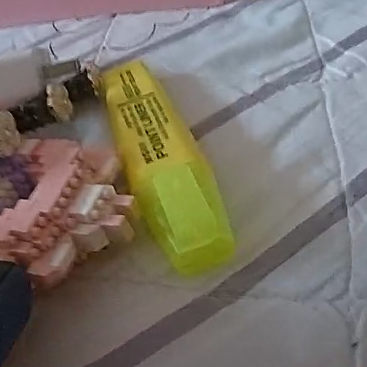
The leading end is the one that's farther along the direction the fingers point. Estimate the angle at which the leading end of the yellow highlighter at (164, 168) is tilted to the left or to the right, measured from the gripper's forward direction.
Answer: 23° to the left
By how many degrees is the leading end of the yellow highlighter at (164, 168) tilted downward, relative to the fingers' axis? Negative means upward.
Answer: -26
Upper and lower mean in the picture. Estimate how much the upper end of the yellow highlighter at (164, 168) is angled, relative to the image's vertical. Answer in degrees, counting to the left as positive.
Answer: 23
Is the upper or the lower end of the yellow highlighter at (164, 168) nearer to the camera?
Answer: the lower end
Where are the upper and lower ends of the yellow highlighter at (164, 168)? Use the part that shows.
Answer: (121, 63) and (209, 271)
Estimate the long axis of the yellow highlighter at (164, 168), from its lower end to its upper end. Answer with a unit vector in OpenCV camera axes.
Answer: x=-0.31, y=-0.67, z=0.67
